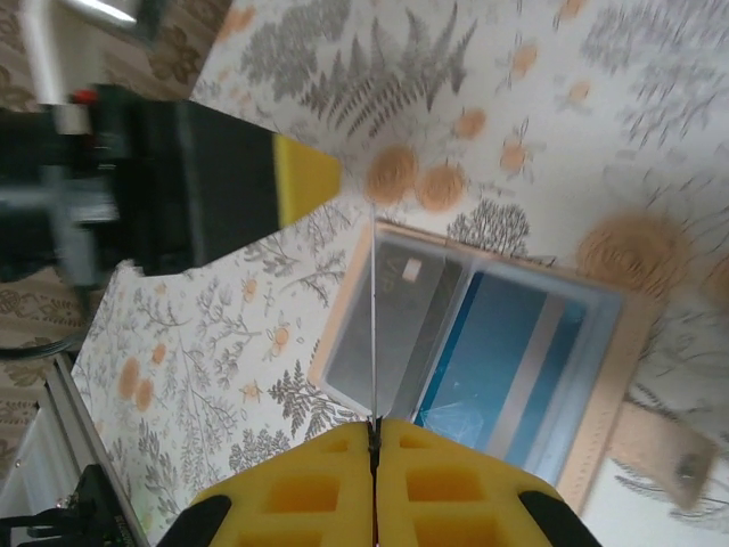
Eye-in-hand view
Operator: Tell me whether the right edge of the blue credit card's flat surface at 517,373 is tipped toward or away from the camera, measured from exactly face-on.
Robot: toward
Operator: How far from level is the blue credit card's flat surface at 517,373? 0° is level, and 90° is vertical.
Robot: 4°
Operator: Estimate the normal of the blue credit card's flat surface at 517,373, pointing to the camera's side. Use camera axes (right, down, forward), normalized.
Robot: (-0.59, -0.22, -0.78)
